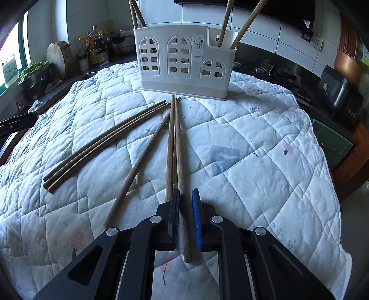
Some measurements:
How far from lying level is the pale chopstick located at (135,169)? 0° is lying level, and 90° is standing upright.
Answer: 1°.
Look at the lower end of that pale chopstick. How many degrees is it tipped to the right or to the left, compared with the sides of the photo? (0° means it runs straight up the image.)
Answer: 29° to the left.
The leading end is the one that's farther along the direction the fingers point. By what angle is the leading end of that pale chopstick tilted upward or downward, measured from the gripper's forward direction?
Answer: 36° upward.
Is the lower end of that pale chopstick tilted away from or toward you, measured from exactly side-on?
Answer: Toward me.
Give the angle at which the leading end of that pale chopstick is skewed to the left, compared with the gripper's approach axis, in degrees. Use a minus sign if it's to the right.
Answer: -20
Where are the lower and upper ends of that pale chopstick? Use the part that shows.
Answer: (106,227) and (170,112)
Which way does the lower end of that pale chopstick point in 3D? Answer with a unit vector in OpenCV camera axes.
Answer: x=-0.28, y=0.71, z=-0.65
